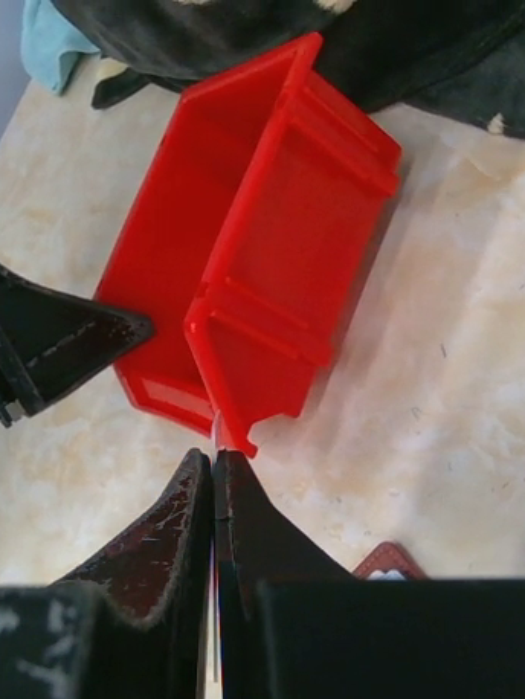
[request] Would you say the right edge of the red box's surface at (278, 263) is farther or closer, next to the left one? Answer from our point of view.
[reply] Farther
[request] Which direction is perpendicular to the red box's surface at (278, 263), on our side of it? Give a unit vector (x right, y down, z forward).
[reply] (0.68, 0.14, -0.72)
